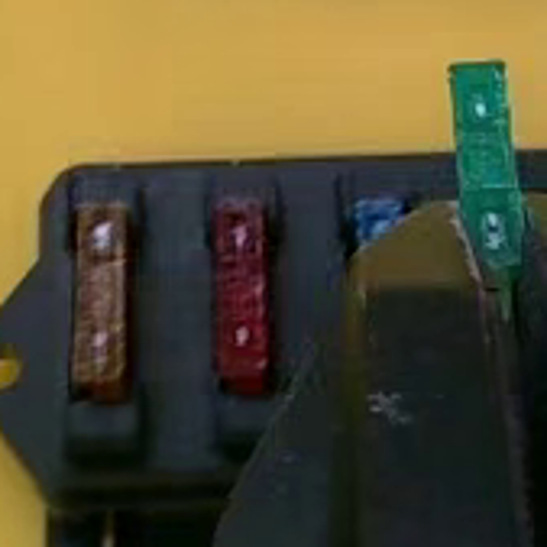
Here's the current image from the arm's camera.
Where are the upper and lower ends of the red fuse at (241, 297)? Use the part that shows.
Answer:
(240, 198) and (241, 396)
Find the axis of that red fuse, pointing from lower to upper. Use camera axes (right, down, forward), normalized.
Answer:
[-0.02, -0.93, 0.36]
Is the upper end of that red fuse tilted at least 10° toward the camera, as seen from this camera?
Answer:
no
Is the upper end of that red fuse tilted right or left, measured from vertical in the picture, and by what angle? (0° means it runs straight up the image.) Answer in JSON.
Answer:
{"direction": "none", "degrees": 0}
